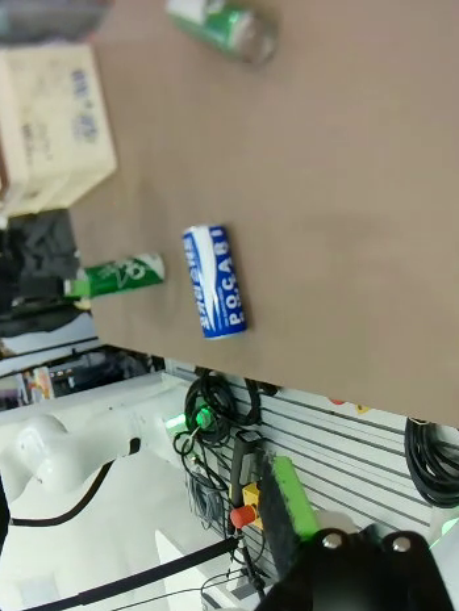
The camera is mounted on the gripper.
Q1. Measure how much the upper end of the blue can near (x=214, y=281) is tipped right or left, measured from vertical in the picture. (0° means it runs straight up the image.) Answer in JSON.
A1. {"direction": "left", "degrees": 10}

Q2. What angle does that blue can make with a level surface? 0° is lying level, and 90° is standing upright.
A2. 3°.

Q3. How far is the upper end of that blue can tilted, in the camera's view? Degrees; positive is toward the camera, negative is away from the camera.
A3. 1

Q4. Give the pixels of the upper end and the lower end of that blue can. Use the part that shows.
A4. (x=203, y=224) and (x=223, y=337)

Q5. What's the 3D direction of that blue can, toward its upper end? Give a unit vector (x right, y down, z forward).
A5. (-0.17, -0.98, -0.07)

